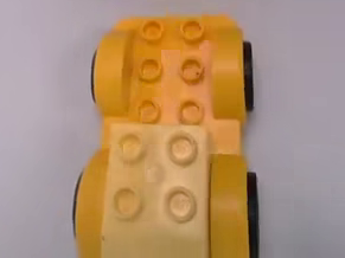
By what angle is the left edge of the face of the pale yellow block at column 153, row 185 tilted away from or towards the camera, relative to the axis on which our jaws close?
Away from the camera by 11°
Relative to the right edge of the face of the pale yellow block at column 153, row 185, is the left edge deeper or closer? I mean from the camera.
Deeper
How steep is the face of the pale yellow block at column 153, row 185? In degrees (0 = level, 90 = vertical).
6°
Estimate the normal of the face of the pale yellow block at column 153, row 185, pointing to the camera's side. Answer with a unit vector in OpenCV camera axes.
[-0.16, -0.11, -0.98]
